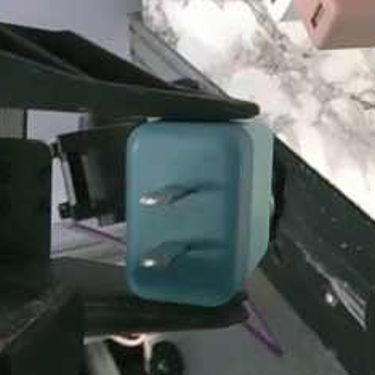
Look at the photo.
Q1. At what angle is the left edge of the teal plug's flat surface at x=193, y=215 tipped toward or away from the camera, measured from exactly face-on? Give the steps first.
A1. Normal (right, down, forward): (-0.32, 0.12, -0.94)
Result: 18° away from the camera

